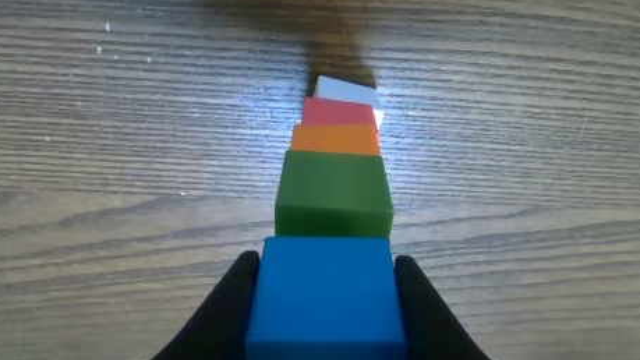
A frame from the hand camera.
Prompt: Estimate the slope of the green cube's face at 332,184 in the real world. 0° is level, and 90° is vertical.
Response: 83 degrees

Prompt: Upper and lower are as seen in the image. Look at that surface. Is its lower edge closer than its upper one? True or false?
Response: true

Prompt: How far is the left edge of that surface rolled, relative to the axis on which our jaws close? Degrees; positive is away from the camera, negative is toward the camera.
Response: -2

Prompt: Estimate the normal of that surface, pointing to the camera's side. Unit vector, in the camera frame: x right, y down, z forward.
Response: x=0.04, y=-0.80, z=-0.59

